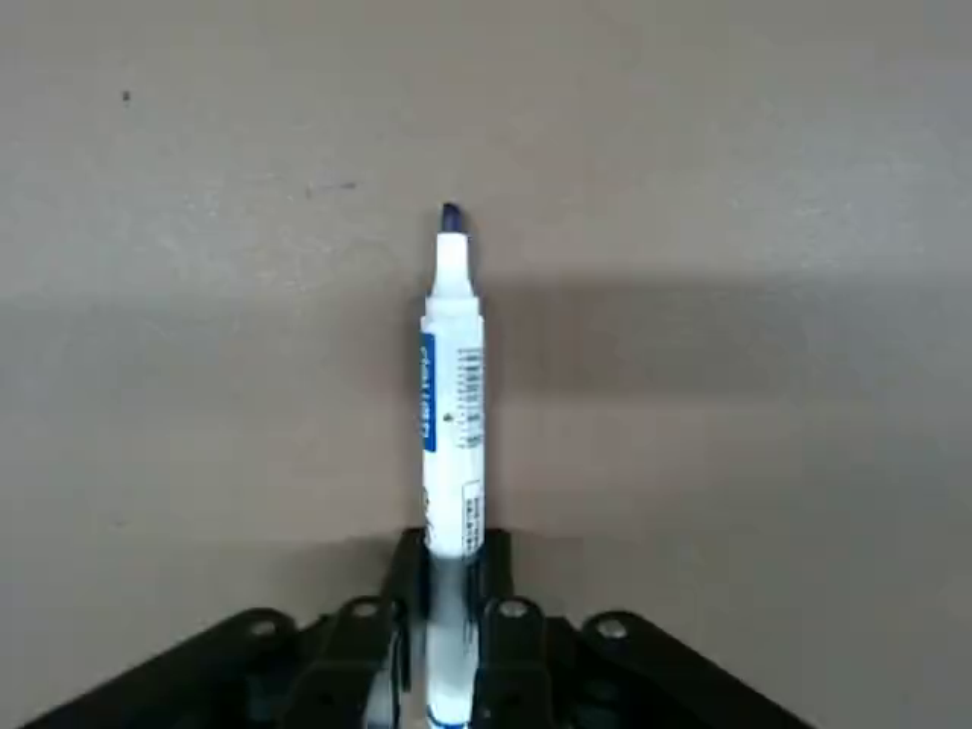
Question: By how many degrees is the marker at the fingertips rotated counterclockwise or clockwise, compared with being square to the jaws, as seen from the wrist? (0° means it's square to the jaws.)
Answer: clockwise by 1 deg

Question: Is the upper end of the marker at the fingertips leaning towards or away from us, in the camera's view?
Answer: towards us

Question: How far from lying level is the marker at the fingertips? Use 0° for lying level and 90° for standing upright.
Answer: 2 deg

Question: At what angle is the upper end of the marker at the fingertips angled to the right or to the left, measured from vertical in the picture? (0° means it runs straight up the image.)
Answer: 0 deg

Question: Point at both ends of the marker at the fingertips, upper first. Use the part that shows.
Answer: 454,204 and 450,728

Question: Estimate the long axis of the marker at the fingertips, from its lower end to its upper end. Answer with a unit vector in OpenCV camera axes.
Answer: [0.01, -1.00, -0.08]

